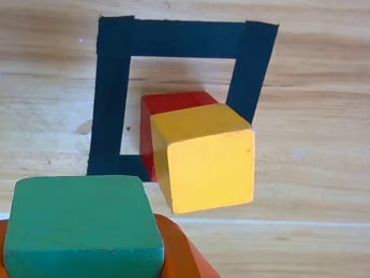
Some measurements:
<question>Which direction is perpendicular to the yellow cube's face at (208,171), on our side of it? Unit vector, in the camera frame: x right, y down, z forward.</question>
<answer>(0.26, 0.35, -0.90)</answer>
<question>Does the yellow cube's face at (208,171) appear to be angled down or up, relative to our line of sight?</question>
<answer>down</answer>
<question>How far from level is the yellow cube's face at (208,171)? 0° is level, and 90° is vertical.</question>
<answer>1°</answer>
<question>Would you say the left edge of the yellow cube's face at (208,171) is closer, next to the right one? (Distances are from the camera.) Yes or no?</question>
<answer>yes</answer>
